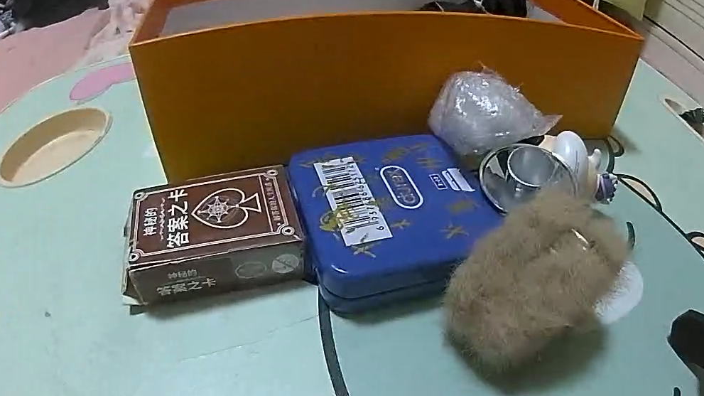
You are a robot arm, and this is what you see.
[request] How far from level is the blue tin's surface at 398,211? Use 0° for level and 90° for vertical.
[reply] 3 degrees.
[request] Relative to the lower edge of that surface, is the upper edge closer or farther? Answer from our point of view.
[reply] Farther.
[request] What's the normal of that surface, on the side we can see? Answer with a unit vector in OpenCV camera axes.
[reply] [0.02, -0.73, -0.69]
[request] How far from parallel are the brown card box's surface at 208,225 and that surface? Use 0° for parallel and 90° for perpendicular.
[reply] 4 degrees.
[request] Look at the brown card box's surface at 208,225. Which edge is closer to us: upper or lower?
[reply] The lower edge.
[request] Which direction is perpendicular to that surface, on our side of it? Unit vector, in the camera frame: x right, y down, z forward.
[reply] [0.08, -0.75, -0.66]
